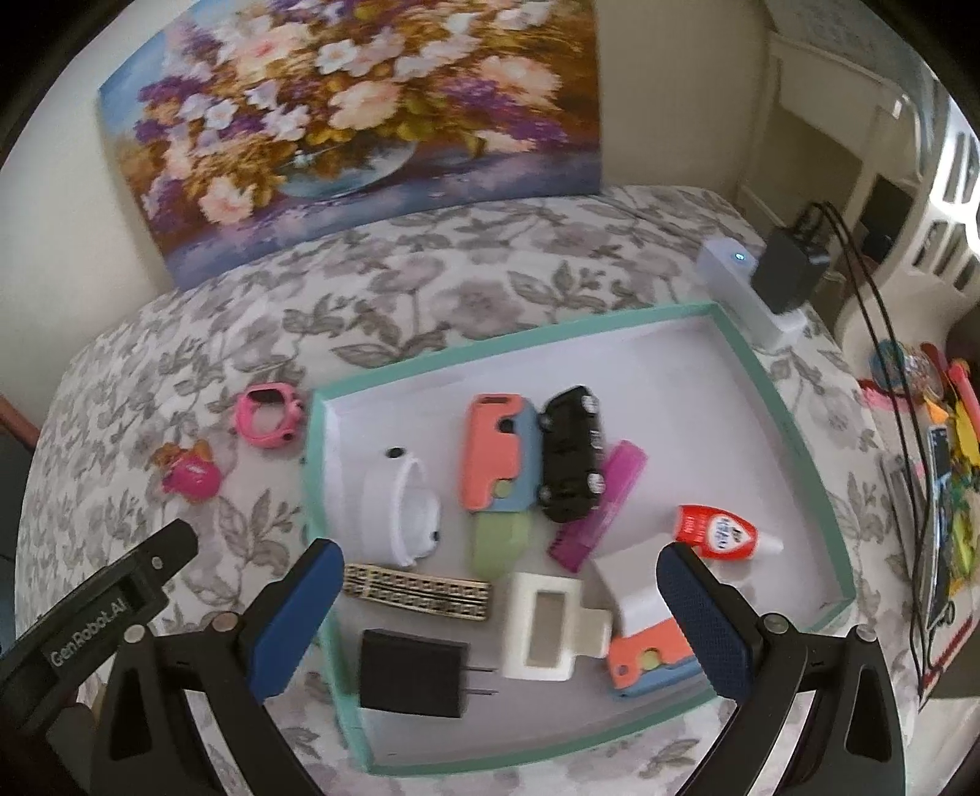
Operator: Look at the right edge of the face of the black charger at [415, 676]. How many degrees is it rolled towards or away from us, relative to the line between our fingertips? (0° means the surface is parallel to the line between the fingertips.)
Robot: 2 degrees towards
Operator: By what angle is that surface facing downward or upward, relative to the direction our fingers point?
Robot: 41 degrees up
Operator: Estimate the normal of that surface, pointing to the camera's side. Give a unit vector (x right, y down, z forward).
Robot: [-0.05, -0.52, -0.85]
